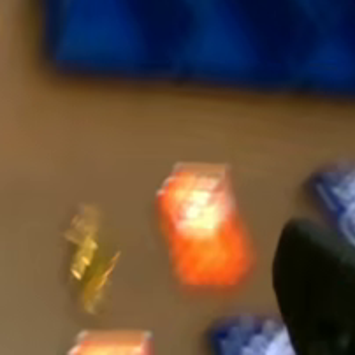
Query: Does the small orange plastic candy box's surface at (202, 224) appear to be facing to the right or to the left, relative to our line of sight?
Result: To the right
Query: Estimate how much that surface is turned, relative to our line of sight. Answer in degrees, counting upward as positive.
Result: 34
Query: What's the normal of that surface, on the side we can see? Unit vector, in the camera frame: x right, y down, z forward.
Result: [0.38, -0.57, -0.73]
